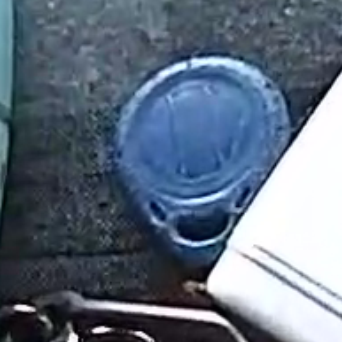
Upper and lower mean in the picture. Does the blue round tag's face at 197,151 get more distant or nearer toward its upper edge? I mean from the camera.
more distant
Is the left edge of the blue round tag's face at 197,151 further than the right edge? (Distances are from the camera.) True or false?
true
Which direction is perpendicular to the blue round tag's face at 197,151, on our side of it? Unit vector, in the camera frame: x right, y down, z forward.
[-0.31, -0.43, -0.85]
